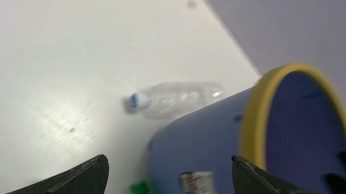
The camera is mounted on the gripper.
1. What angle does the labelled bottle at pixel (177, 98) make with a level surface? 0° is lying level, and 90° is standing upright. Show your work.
Ends: right (224, 91); left (131, 106)
Axis, left to right (right, down, forward): (0.81, -0.12, 0.57)
Up: (0.56, -0.26, -0.79)
Result: 2°.
